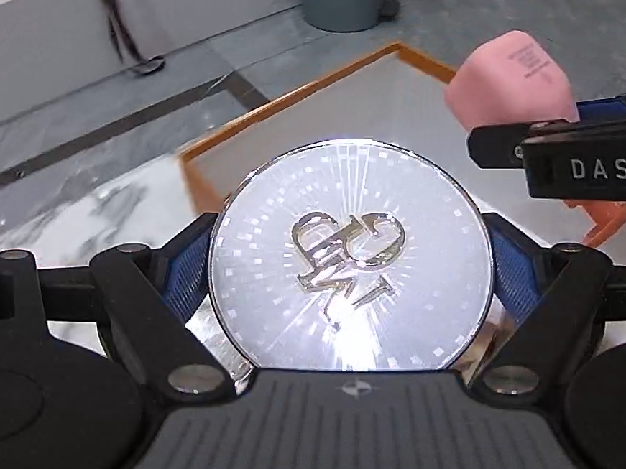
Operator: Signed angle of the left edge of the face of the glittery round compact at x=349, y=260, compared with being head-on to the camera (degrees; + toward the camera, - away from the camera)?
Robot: -1
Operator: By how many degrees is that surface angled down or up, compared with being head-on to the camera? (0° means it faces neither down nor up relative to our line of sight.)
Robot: up by 17°
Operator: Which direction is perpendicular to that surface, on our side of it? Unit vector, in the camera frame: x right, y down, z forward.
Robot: [-0.08, -0.34, -0.94]
